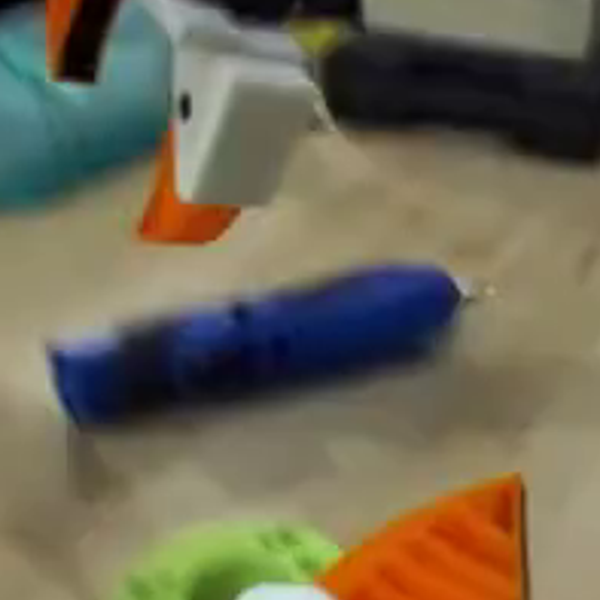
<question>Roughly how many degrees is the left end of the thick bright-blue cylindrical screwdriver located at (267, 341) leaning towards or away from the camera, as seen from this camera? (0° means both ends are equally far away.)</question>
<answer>15° towards</answer>
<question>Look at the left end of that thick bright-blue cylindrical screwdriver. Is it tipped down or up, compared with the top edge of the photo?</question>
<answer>down</answer>
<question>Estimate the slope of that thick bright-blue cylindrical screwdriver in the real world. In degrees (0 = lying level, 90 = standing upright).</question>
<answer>1°</answer>
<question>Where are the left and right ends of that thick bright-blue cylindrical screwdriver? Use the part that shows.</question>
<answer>(57, 391) and (462, 295)</answer>
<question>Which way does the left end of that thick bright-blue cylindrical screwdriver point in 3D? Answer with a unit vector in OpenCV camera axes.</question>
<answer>x=-0.93, y=0.22, z=-0.29</answer>
